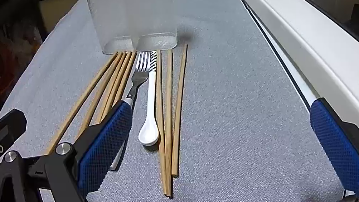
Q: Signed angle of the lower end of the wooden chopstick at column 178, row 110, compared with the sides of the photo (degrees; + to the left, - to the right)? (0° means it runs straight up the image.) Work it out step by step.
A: Ends: lower column 174, row 176; upper column 185, row 43
Result: 5
